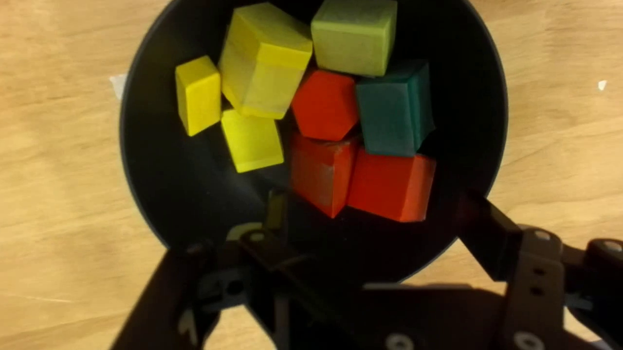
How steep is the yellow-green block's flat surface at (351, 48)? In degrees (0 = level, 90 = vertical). 39 deg
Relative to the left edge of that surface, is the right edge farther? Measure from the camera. no
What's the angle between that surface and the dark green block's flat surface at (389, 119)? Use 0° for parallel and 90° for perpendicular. 17 deg
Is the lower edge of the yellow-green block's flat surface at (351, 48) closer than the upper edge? no
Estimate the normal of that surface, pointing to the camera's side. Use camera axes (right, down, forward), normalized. [-0.33, 0.77, -0.54]
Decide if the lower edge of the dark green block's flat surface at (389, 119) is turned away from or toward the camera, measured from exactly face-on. away from the camera
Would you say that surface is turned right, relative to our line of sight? no
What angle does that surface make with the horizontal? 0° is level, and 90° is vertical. 36 deg
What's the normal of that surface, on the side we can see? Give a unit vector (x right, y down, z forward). [-0.46, 0.55, -0.70]
